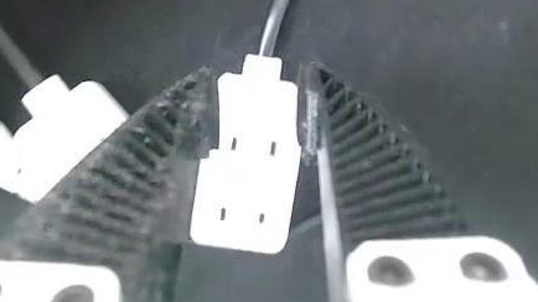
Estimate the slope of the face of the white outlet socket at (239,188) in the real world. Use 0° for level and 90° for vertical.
4°.

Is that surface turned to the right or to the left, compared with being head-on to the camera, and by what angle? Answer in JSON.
{"direction": "right", "degrees": 8}

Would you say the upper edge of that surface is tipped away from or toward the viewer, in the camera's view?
Toward.

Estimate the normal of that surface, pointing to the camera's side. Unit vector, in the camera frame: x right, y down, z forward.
(0.17, 0.29, -0.94)

